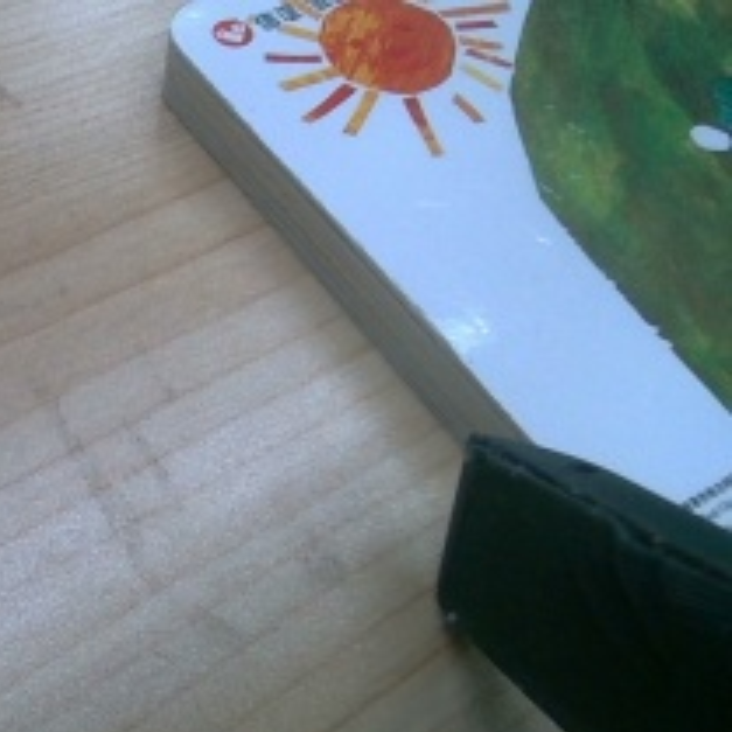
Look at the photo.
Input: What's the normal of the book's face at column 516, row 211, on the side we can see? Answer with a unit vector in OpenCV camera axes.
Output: x=0.37, y=-0.48, z=-0.79
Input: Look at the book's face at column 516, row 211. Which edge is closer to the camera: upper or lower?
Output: The lower edge
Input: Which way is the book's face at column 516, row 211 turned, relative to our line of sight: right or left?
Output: Right
